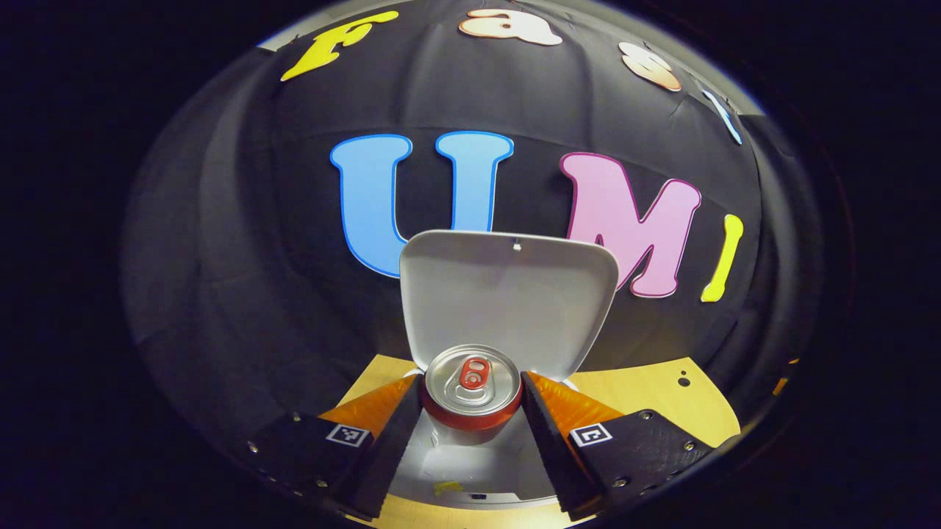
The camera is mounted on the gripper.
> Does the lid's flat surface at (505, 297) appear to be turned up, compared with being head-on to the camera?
No
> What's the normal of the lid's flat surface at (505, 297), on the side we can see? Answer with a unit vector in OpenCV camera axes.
[-0.08, 0.40, -0.91]
